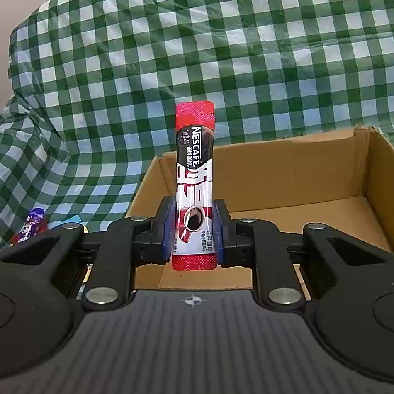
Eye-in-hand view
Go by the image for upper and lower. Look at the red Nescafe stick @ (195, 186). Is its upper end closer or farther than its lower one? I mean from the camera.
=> Farther
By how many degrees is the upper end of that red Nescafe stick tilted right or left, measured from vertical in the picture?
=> Right by 1 degree
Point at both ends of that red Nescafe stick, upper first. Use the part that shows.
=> (196, 101) and (194, 271)
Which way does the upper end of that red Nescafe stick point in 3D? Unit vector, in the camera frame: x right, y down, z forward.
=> (0.01, -0.88, 0.47)
